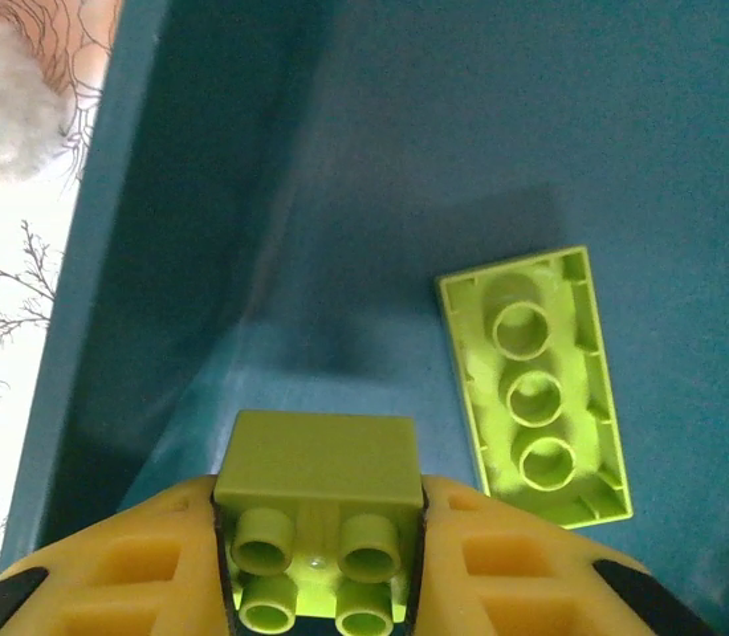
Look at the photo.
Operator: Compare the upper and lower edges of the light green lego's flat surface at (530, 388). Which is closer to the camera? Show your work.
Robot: Normal (right, down, forward): x=0.04, y=0.17, z=-0.98
Result: upper
